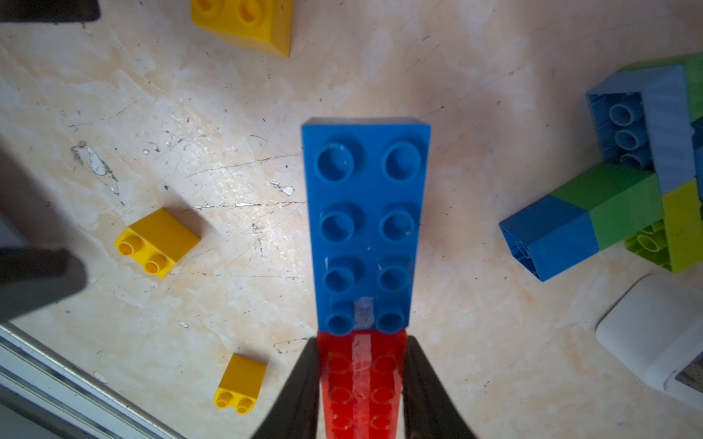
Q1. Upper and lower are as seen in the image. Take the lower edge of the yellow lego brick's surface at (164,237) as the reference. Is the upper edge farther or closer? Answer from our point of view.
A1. Farther.

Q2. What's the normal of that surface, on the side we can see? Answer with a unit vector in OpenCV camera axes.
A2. [0.74, -0.62, -0.25]

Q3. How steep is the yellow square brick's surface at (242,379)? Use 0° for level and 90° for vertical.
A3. 89 deg.

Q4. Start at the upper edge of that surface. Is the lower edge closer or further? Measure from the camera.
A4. Closer.

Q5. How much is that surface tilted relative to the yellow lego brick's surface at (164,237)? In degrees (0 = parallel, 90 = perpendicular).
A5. 21 deg.

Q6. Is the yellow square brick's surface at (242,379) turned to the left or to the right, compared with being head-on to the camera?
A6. Right.

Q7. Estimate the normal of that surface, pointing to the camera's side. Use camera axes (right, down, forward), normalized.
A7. [0.45, -0.82, -0.34]

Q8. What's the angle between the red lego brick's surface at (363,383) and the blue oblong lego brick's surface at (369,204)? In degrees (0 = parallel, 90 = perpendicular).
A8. 3 deg.

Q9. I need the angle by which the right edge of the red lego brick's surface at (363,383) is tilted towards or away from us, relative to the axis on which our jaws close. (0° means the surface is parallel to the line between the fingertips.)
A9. 0 deg.

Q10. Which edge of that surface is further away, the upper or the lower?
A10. Lower.

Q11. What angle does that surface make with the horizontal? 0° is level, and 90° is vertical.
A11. 4 deg.

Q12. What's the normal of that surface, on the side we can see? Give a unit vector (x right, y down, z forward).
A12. [-0.01, 0.34, -0.94]

